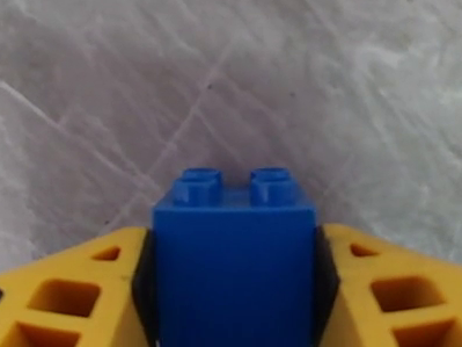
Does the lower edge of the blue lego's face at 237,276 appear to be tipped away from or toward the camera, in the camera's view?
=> Away
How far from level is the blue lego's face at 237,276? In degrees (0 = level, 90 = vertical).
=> 3 deg
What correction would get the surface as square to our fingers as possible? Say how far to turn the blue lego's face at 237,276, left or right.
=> Turn it right by 2 deg
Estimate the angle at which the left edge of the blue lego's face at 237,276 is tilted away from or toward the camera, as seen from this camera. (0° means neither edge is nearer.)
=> Away by 1 deg
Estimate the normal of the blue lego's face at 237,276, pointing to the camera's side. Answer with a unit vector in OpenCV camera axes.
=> (-0.03, 0.09, -1.00)
